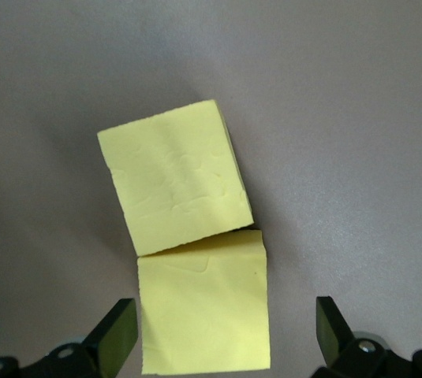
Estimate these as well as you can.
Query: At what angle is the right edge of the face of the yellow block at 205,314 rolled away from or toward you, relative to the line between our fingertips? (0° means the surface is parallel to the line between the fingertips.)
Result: away by 1°
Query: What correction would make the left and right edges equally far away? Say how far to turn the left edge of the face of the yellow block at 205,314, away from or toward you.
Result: turn it toward me by 6°
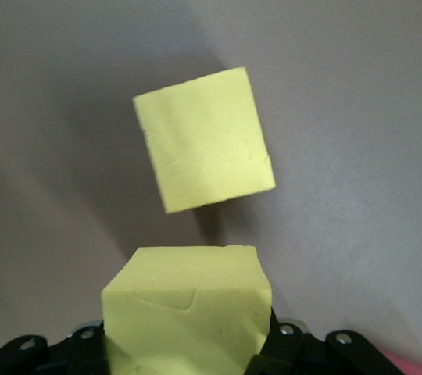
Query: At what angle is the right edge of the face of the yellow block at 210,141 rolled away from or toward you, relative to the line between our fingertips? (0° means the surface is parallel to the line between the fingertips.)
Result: toward by 5°
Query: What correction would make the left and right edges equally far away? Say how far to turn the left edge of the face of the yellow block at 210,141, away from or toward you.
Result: turn it toward me by 5°
